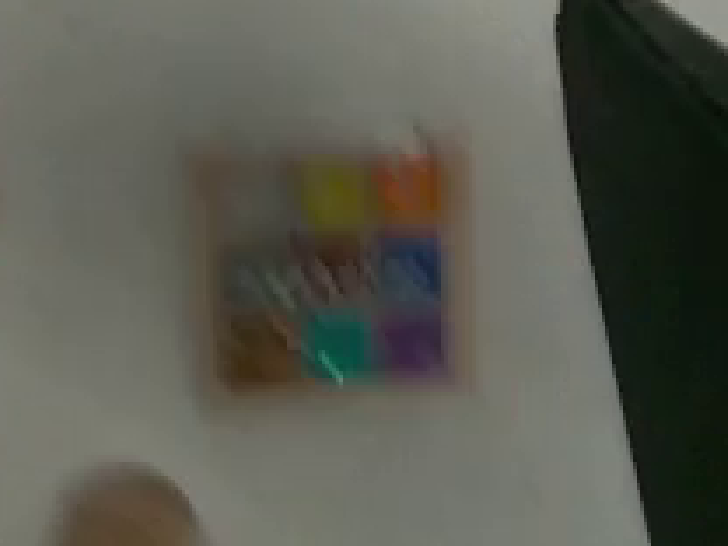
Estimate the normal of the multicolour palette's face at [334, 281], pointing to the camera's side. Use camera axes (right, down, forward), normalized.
x=0.06, y=0.34, z=-0.94
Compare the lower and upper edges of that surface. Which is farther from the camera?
Lower
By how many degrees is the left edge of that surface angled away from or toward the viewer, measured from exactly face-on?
3 deg toward
